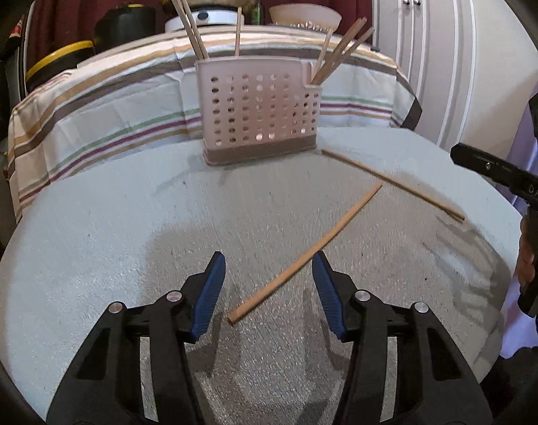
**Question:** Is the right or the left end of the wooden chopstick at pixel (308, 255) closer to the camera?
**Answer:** the left end

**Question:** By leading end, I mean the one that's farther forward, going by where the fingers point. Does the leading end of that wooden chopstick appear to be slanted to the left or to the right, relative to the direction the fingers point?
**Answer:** to the right

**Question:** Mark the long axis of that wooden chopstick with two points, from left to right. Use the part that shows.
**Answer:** (228, 320) and (381, 182)

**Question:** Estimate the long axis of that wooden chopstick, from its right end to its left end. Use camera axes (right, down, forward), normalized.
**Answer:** x=-0.72, y=0.45, z=-0.53

